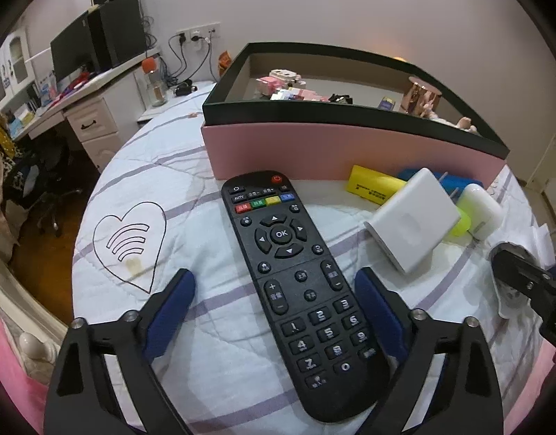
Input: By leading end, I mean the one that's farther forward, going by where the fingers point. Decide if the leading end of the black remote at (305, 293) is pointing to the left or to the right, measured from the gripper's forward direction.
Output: left
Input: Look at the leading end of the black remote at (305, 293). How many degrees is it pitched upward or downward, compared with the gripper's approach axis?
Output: 38° up
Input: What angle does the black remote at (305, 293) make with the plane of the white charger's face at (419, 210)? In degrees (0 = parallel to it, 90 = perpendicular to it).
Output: 25°
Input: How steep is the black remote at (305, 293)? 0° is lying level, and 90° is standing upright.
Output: 0°
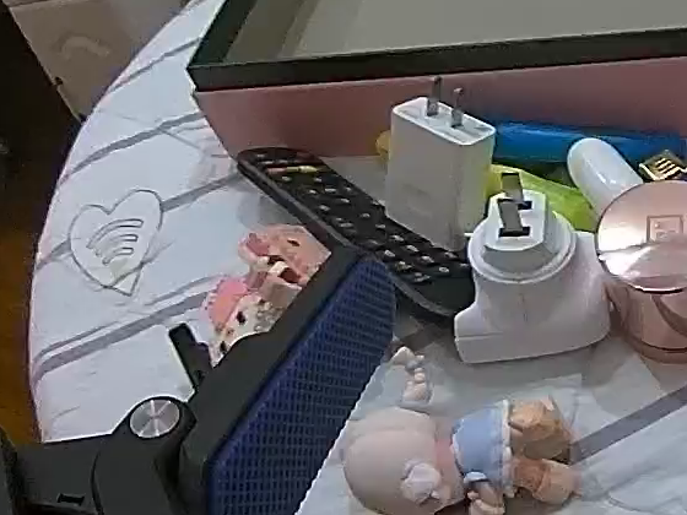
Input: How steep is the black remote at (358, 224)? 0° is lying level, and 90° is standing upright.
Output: 0°
